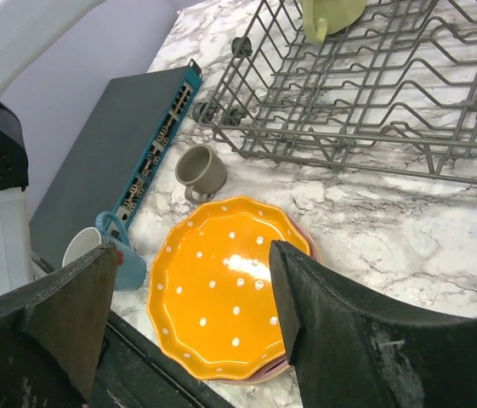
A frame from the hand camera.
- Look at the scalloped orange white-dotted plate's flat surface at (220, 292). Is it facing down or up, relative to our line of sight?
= up
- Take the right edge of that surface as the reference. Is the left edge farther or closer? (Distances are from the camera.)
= farther
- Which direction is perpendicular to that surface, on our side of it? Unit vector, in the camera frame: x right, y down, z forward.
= x=-0.41, y=-0.40, z=-0.82
